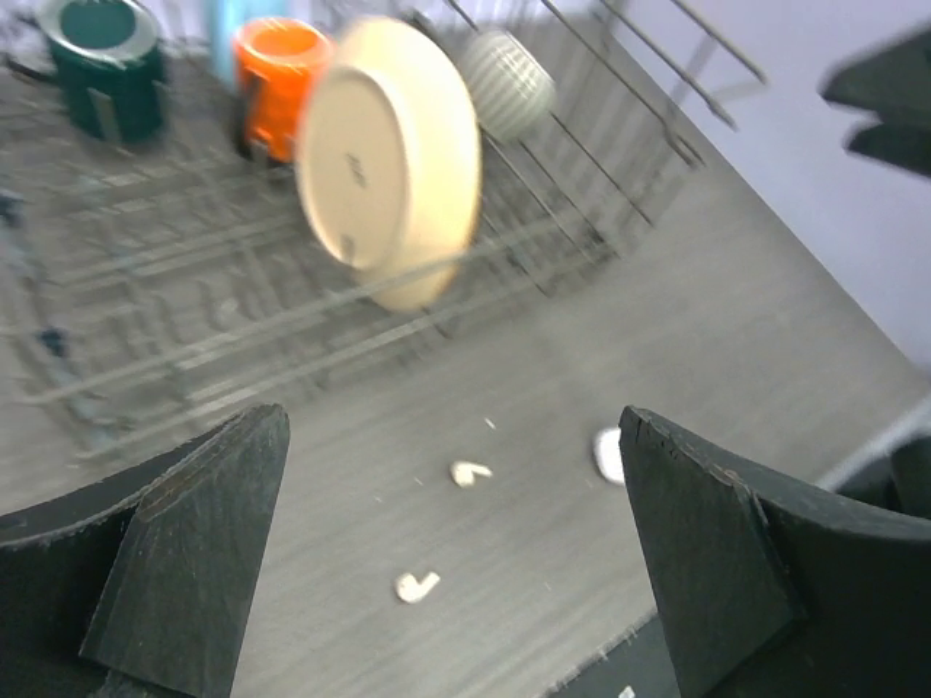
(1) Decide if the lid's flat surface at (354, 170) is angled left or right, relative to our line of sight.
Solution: Left.
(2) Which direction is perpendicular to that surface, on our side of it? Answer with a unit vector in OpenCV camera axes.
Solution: x=-0.71, y=0.22, z=-0.67
